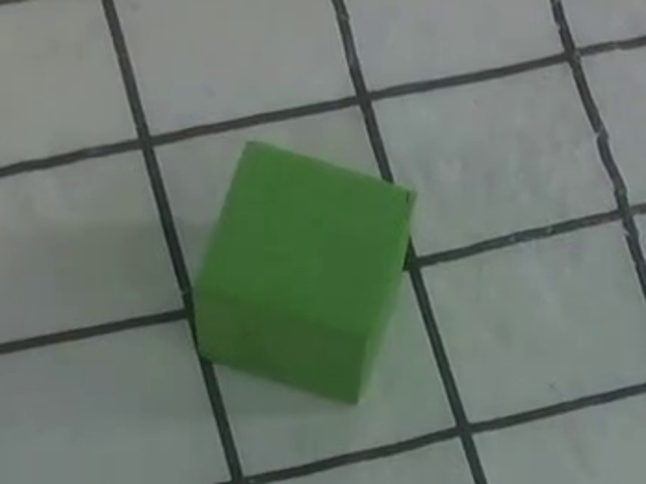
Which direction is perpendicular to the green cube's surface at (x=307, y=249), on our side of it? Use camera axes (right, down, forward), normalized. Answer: x=0.04, y=-0.40, z=-0.91
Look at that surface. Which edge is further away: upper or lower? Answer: Upper.
